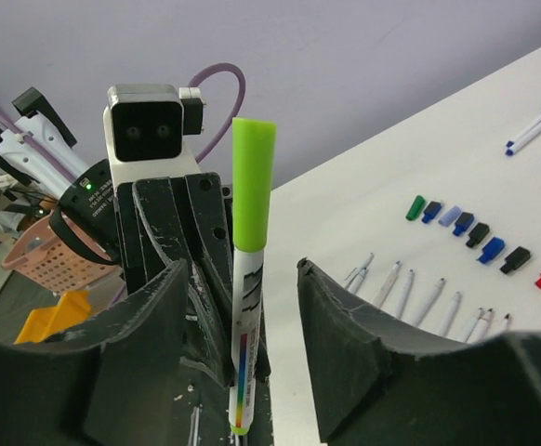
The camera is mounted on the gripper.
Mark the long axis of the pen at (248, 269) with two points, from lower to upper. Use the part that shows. (241, 435) and (254, 118)
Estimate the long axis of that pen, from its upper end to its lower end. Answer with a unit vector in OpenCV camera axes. [-0.06, 0.88, 0.47]
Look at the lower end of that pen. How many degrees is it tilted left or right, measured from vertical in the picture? left by 2 deg
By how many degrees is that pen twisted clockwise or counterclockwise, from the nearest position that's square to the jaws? clockwise by 2 deg
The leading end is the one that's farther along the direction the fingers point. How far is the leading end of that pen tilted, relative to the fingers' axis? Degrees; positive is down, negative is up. -68
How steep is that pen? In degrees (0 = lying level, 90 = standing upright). 55 deg
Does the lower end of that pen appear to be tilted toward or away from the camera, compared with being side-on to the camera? away from the camera
